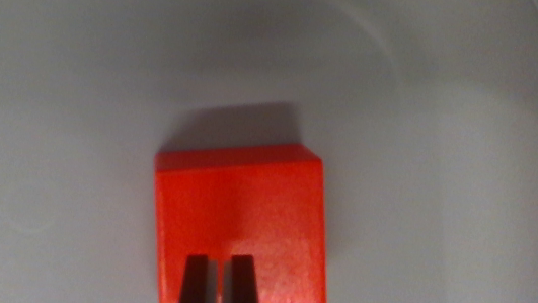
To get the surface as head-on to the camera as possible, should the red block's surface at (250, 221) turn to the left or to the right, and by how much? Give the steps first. Normal (right, down, forward): [0.20, 0.22, -0.96]
Result: turn it 10° left
